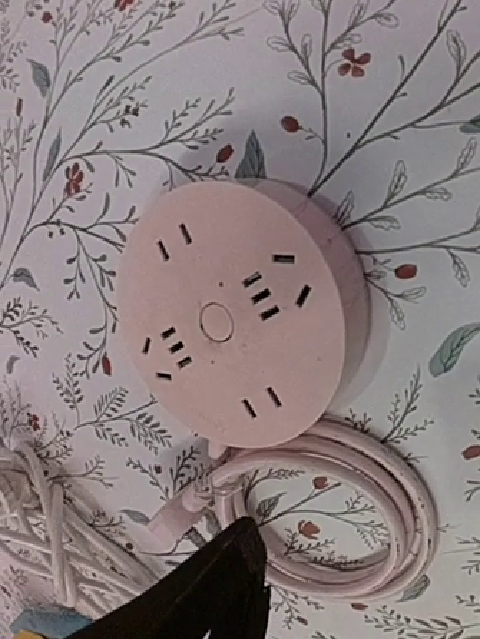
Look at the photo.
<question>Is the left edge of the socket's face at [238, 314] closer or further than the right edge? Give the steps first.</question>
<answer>Normal (right, down, forward): [-0.50, 0.27, -0.83]
Result: Further</answer>
